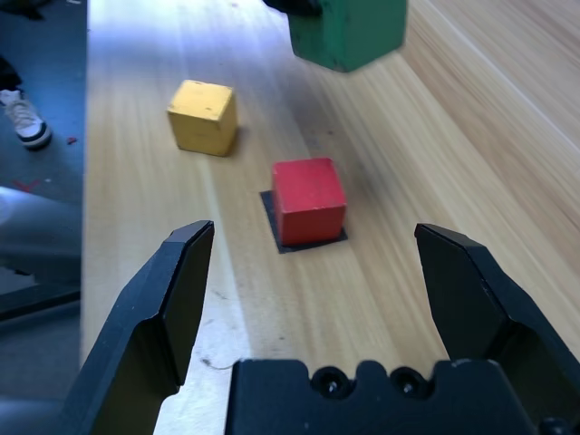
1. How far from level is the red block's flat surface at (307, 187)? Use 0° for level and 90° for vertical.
1°
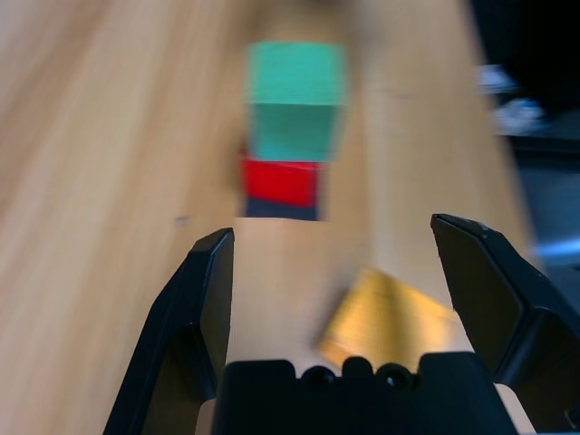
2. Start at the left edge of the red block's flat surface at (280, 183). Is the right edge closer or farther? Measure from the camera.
Closer
